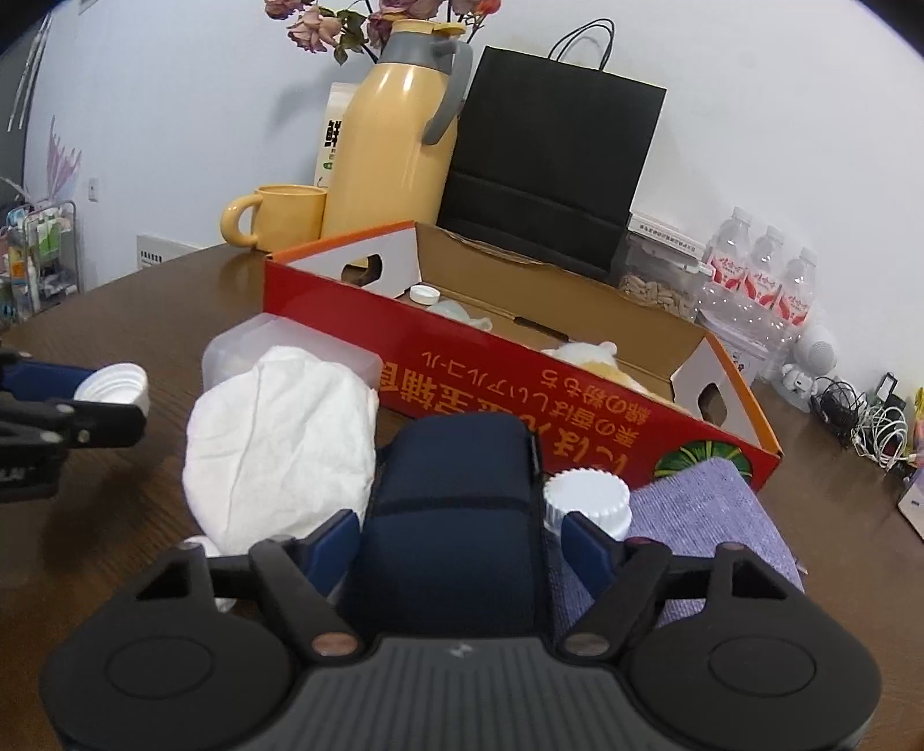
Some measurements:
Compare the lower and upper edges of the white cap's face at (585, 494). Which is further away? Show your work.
Normal (right, down, forward): (-0.04, -0.88, -0.48)
Result: the upper edge

